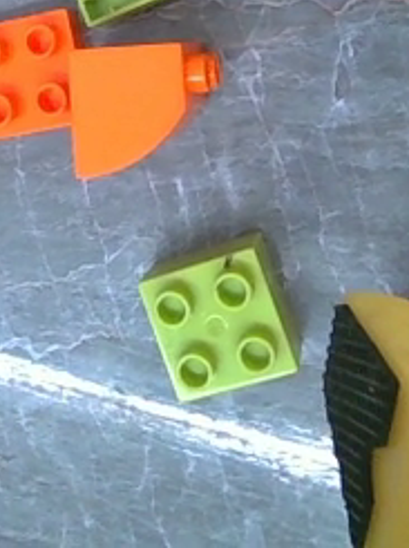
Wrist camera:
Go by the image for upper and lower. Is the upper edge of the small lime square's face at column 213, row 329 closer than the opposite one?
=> yes
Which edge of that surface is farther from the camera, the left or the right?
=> the left edge
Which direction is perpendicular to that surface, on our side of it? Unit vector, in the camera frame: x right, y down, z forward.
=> x=-0.16, y=0.24, z=-0.96
